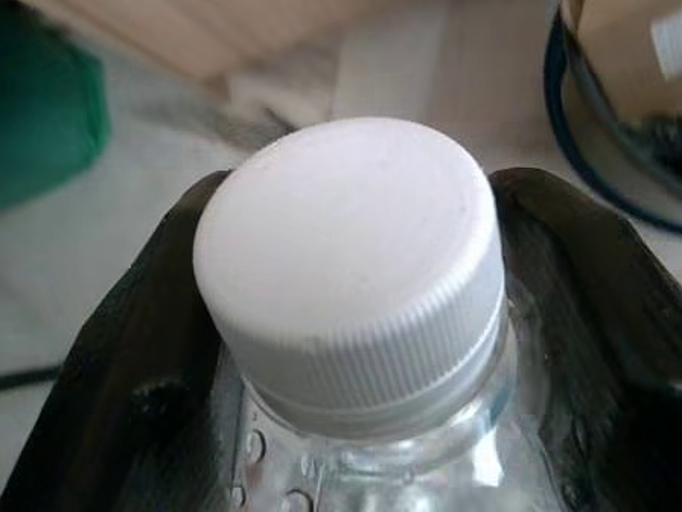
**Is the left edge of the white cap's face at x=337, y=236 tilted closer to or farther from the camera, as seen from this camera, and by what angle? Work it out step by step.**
Normal (right, down, forward): (-0.13, -0.58, -0.80)
Result: Farther from the camera by 10°.

